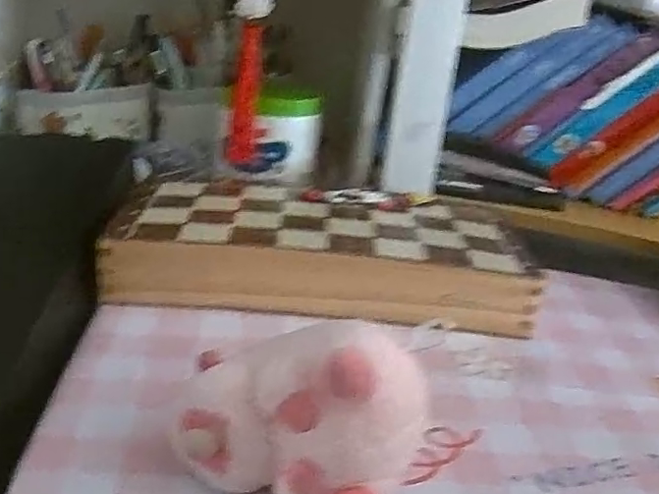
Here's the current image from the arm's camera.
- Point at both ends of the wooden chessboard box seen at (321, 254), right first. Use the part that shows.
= (542, 286) and (99, 239)
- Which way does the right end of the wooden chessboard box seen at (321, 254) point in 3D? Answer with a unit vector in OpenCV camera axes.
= [0.99, 0.12, 0.03]
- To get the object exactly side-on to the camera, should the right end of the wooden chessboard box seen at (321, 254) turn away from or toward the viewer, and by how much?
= Turn it 1 deg toward the viewer.
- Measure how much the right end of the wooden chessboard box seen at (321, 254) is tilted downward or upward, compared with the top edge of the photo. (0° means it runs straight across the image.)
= 6 deg down.
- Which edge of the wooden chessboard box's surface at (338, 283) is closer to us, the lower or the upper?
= Upper.
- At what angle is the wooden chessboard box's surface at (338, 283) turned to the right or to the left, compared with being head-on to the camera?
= 3 deg right.
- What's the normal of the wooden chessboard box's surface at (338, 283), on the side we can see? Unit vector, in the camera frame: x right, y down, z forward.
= [0.03, 0.25, -0.97]
